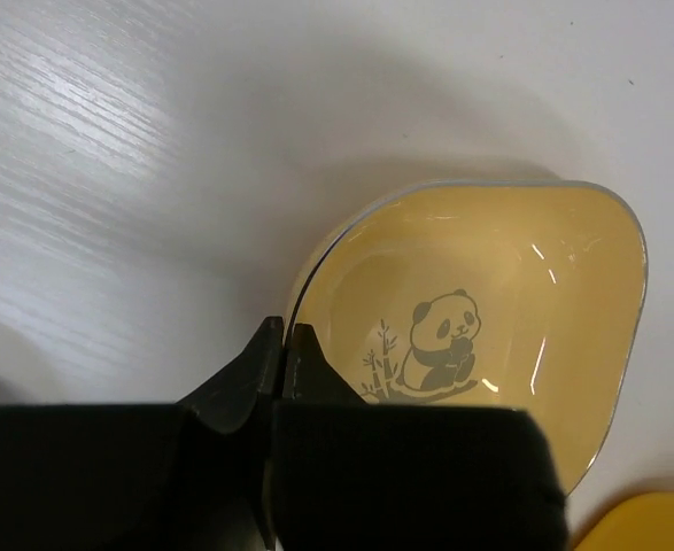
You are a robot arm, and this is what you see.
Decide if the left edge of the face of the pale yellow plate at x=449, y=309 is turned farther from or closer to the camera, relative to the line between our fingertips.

closer to the camera

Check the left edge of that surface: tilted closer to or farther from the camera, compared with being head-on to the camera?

closer to the camera

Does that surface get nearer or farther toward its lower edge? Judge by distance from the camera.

farther

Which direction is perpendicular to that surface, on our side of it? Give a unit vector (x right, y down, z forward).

x=0.28, y=0.27, z=-0.92

